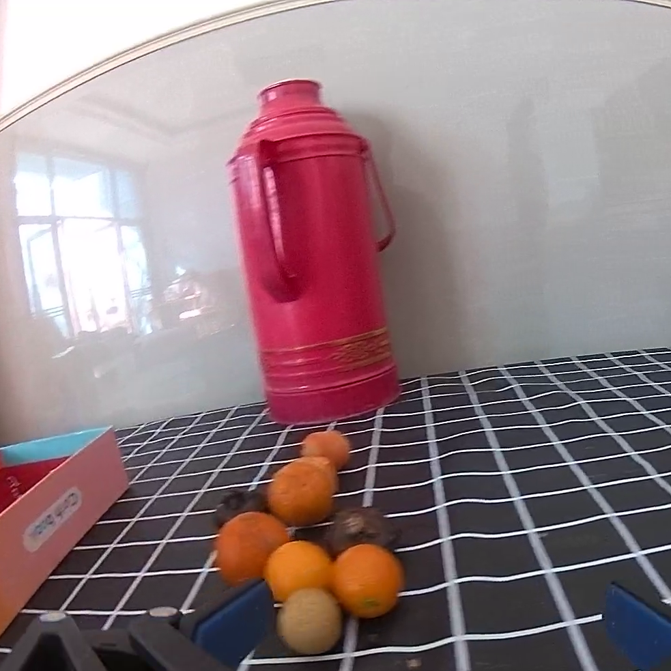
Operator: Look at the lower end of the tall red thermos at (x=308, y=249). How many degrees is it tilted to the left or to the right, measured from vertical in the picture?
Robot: 7 degrees right
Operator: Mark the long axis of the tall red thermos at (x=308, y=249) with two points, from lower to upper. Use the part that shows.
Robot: (x=334, y=421) and (x=292, y=79)
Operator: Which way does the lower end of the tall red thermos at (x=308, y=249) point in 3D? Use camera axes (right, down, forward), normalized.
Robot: (0.15, 0.98, 0.15)
